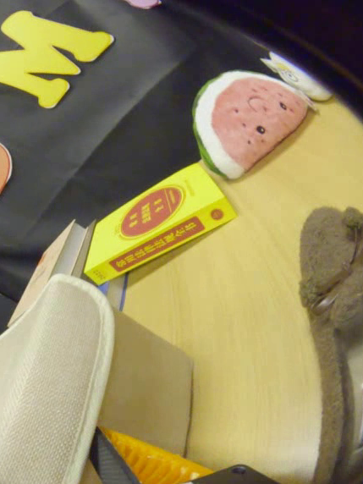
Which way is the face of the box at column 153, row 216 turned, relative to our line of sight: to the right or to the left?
left
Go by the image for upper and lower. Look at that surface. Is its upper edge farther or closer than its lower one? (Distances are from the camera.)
farther
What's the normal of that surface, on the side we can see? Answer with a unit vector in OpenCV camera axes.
(-0.50, -0.66, -0.56)
